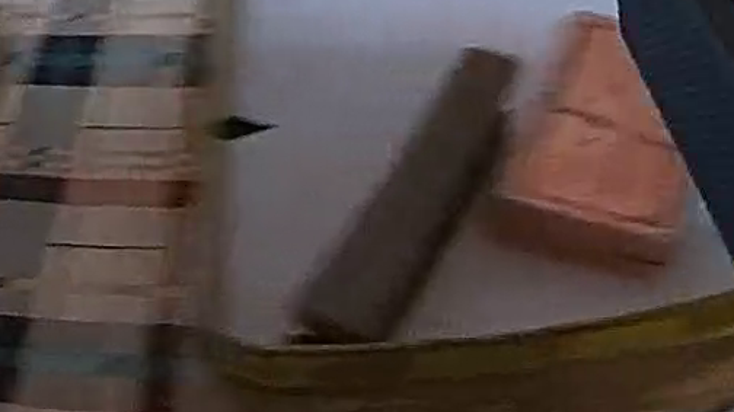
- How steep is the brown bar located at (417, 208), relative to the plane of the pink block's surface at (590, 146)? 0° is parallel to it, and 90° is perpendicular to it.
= 3 degrees
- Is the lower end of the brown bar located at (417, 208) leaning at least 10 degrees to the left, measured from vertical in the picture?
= Yep
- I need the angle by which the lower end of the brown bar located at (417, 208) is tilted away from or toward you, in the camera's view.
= Toward by 40 degrees
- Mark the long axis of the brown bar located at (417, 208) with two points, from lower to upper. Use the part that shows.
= (324, 358) and (503, 52)
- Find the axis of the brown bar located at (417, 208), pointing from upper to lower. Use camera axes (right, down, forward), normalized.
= (-0.41, 0.68, -0.60)
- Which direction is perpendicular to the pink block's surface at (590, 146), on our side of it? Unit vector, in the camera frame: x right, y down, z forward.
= (0.07, -0.58, -0.81)
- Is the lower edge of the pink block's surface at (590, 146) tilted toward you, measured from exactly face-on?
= Yep
